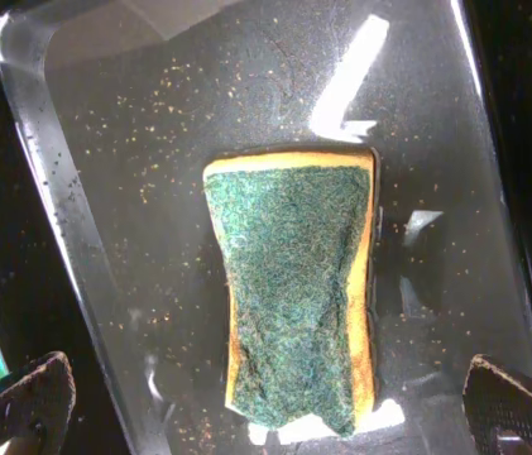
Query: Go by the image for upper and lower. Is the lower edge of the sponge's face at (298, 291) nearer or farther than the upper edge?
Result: farther
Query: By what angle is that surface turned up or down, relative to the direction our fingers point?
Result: up by 13 deg
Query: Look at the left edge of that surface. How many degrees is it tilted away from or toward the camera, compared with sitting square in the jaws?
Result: away from the camera by 5 deg
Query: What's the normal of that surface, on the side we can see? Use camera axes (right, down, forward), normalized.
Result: [-0.09, 0.21, -0.97]
